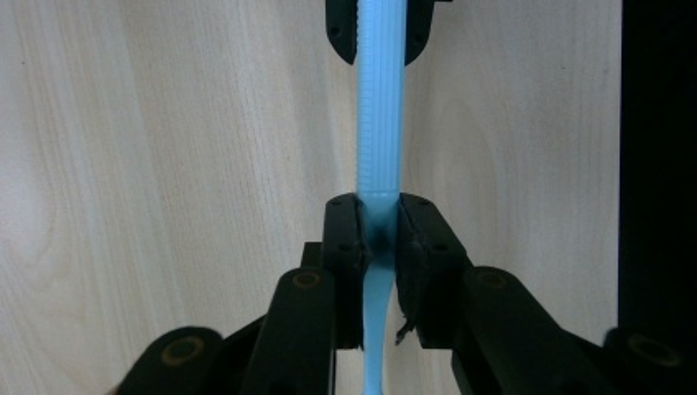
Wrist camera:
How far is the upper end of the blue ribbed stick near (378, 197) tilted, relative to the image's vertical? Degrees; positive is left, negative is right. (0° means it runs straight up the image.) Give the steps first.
Ends: upper (382, 0); lower (374, 394)
Result: -1
